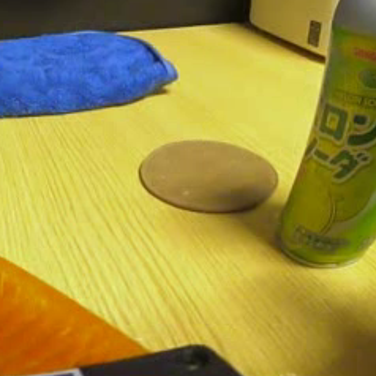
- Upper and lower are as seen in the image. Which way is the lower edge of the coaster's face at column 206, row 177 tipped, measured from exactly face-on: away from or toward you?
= Toward me.
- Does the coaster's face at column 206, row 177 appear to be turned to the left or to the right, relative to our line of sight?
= To the right.
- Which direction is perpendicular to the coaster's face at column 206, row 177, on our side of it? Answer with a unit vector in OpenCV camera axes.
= x=0.16, y=-0.82, z=-0.54
